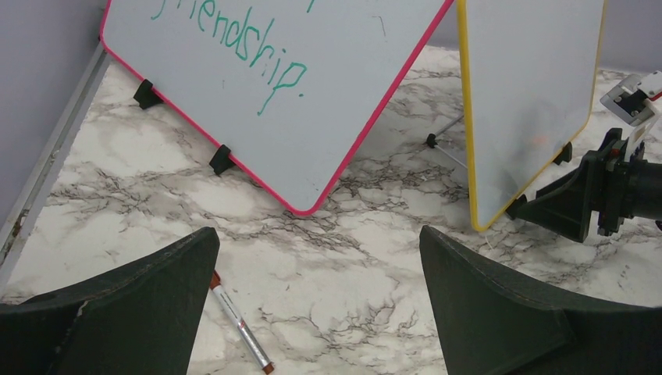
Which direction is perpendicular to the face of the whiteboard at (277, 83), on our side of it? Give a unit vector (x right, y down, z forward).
x=-0.43, y=0.12, z=-0.90
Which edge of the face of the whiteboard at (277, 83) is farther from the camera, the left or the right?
Left.
